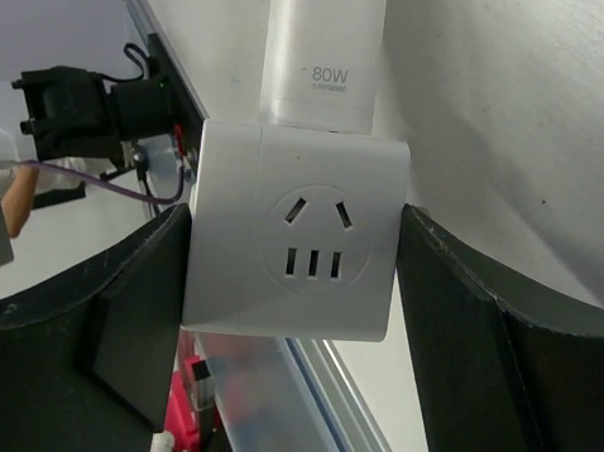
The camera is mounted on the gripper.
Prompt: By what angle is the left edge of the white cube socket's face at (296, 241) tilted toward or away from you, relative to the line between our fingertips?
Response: 6 degrees toward

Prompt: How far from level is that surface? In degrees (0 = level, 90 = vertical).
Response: 72 degrees

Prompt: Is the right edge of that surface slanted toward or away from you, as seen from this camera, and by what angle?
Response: 6 degrees away

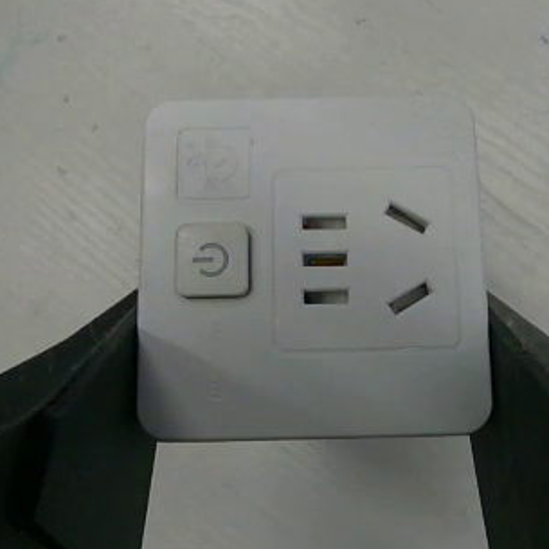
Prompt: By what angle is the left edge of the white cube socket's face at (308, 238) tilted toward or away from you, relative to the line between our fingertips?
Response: 0 degrees

